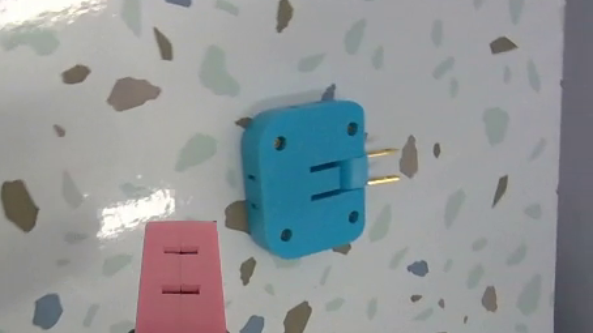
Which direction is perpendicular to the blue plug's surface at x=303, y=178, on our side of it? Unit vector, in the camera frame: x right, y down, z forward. x=0.54, y=0.13, z=-0.83
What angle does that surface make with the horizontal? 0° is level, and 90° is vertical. 0 degrees
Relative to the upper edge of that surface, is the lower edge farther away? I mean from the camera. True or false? True
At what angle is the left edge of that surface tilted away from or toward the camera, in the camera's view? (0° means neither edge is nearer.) 34 degrees toward
